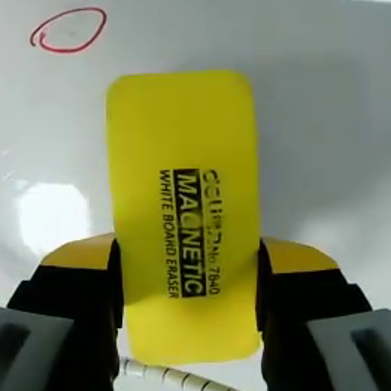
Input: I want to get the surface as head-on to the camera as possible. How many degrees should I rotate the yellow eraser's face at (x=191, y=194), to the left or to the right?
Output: Turn it to the left by 3 deg
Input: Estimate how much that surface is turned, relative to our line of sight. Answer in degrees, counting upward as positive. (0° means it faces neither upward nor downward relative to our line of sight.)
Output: -7
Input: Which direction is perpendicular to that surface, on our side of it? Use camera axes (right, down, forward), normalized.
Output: x=0.06, y=0.13, z=-0.99
